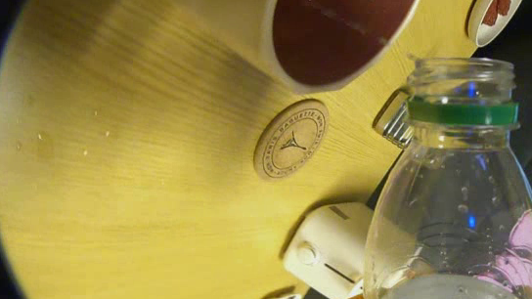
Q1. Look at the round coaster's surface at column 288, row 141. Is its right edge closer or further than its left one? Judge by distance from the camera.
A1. Further.

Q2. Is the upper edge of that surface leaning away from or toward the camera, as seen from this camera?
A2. Toward.

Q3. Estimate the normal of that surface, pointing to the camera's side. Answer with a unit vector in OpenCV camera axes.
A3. x=0.65, y=0.50, z=-0.58

